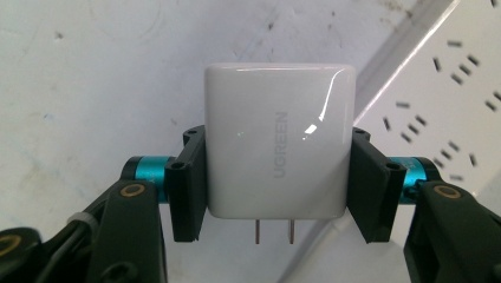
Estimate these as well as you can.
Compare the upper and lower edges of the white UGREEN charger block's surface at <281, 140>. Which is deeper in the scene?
The lower edge
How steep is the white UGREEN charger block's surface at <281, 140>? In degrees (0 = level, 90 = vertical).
2 deg
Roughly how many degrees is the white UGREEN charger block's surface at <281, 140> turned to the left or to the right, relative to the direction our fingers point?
To the left by 1 deg
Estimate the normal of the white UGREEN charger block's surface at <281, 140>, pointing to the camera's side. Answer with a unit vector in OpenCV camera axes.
[-0.02, 0.16, -0.99]
